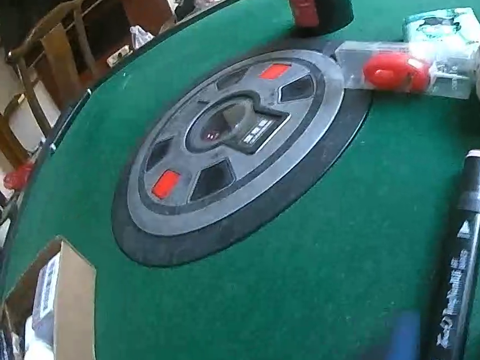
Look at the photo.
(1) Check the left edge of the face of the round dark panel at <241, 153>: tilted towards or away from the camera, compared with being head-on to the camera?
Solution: away
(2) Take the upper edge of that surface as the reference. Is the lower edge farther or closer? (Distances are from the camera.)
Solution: closer
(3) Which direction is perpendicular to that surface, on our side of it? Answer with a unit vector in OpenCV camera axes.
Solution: [-0.48, -0.64, -0.60]
